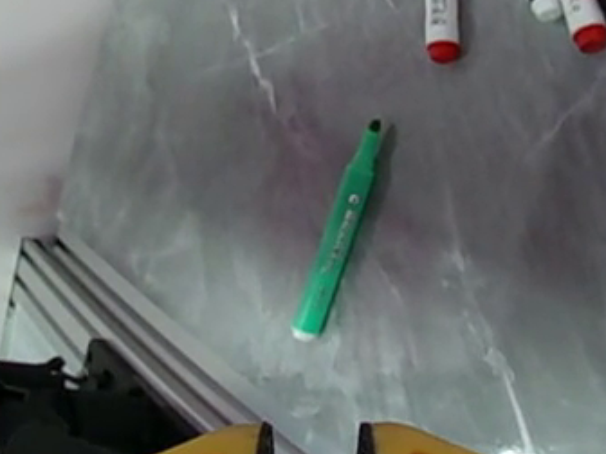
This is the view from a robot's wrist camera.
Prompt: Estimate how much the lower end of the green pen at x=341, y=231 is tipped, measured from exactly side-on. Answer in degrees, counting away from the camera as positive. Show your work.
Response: Ends: lower x=304, y=341; upper x=377, y=119
Axis, upper to lower (right, down, forward): [-0.30, 0.94, 0.17]
Result: 9

